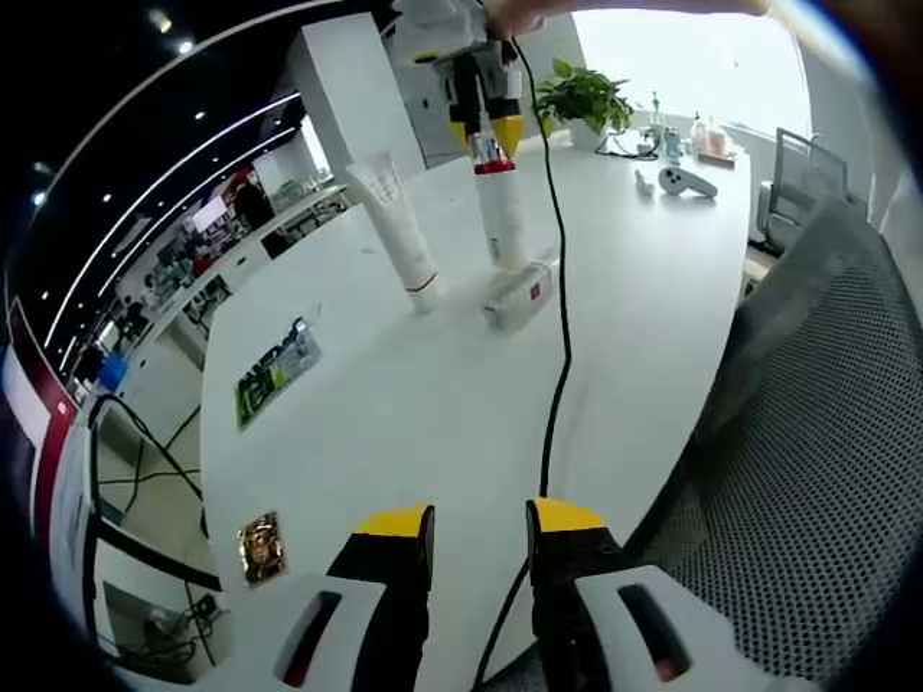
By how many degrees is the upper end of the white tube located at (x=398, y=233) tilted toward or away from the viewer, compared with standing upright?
1° away.
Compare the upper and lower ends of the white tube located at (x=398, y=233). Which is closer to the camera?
Upper.
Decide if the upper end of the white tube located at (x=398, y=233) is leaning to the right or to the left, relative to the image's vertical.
Left.
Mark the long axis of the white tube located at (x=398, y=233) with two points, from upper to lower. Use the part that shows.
(x=365, y=157) and (x=433, y=309)
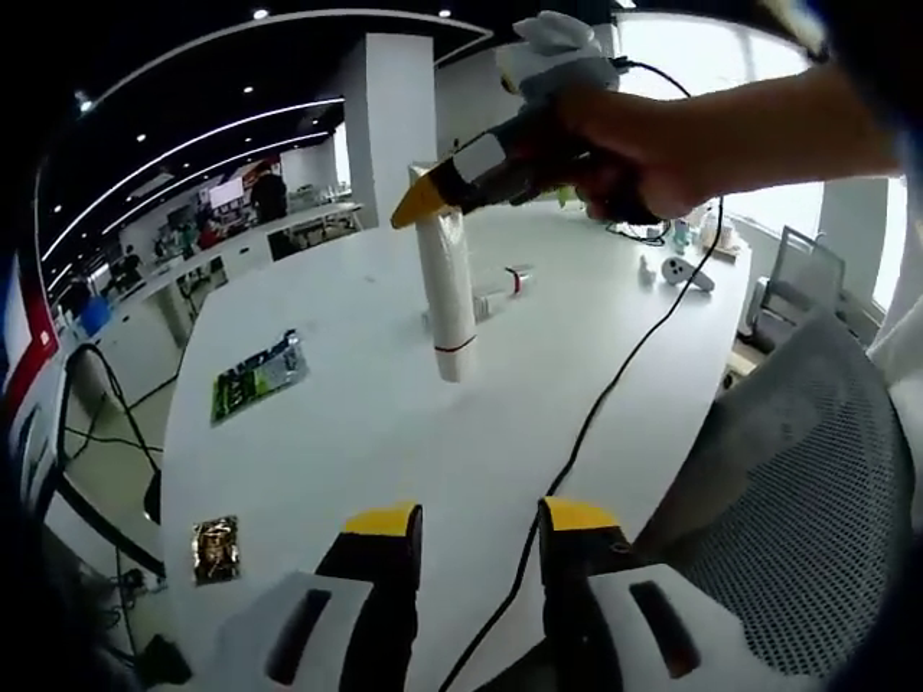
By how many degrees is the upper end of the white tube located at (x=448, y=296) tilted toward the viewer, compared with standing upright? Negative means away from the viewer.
-9
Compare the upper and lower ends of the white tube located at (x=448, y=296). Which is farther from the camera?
Lower.
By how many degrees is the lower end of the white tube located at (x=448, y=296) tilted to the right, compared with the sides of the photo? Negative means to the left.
9
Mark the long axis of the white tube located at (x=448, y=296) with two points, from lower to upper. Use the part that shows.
(x=461, y=381) and (x=436, y=213)
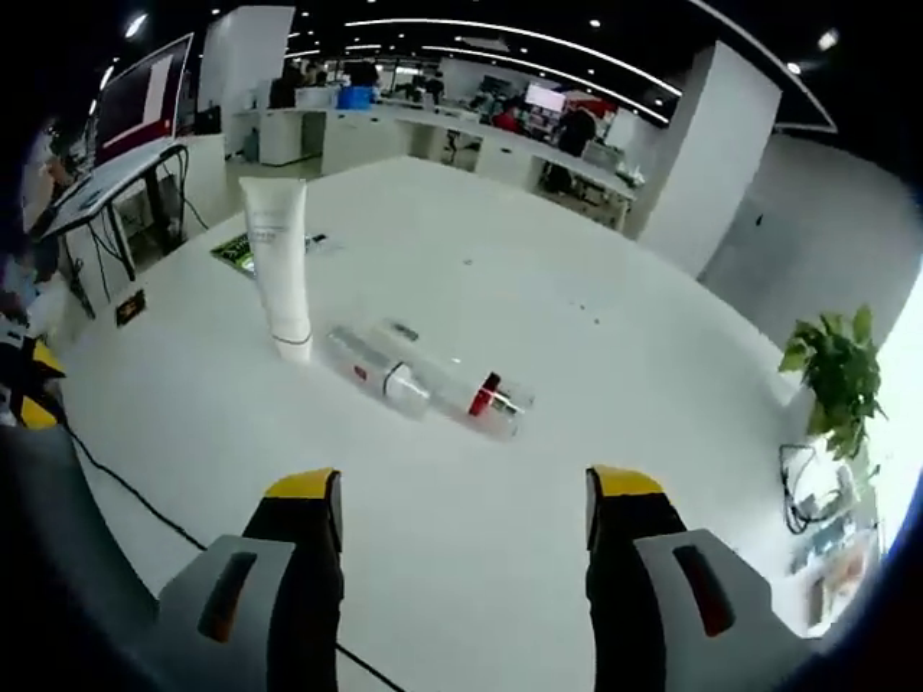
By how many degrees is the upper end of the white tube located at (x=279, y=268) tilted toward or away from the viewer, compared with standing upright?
4° away.
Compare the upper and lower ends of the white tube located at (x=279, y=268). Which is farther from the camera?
Lower.
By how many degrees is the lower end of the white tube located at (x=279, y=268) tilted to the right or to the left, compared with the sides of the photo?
7° right.
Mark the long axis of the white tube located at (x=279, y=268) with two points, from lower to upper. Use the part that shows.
(x=296, y=363) and (x=274, y=171)
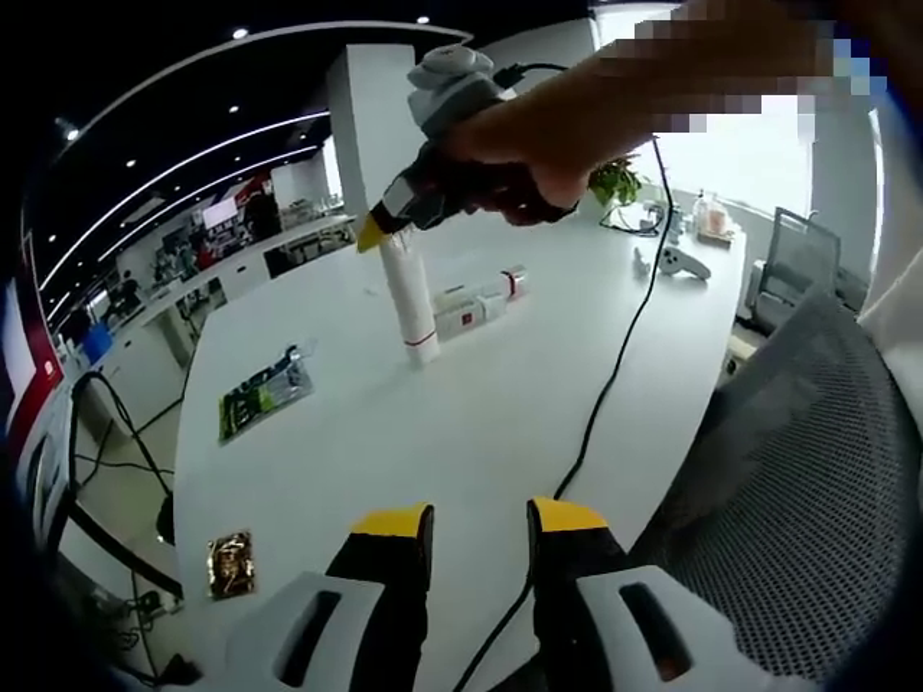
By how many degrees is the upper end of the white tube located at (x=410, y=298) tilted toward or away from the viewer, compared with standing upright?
0°.
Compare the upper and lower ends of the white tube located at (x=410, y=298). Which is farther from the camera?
Lower.
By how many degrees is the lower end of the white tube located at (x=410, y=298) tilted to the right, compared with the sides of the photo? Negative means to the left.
16
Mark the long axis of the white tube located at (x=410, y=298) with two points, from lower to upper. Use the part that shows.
(x=429, y=363) and (x=393, y=234)
